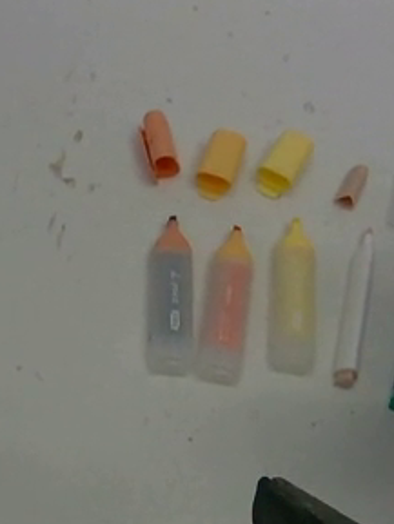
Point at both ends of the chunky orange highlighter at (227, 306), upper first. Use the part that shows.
(236, 227) and (219, 383)
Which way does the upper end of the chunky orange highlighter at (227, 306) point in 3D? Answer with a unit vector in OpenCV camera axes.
(0.10, -0.85, 0.51)
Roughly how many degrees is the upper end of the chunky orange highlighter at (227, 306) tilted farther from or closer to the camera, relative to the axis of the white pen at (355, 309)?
Closer to the camera by 6 degrees
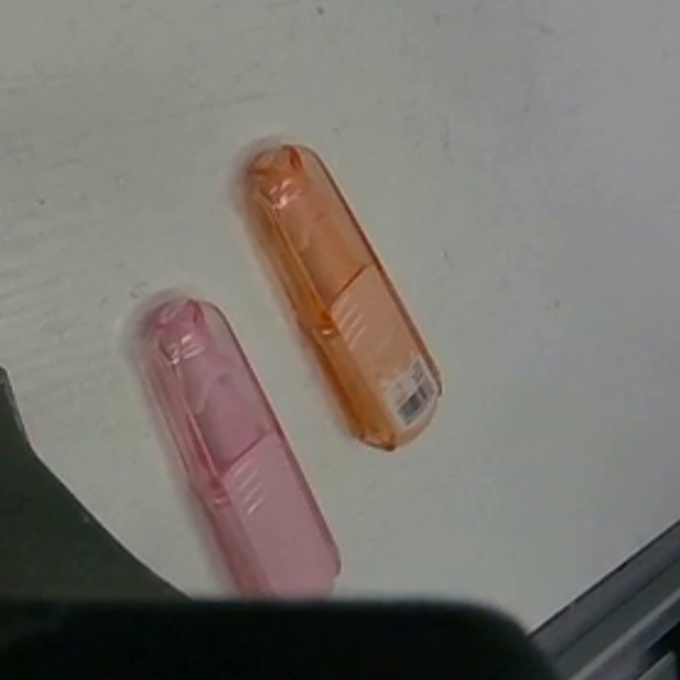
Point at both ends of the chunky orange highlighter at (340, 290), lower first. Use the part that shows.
(420, 438) and (264, 150)
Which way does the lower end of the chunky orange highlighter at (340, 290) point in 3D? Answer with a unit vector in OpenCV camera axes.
(0.40, 0.76, 0.51)
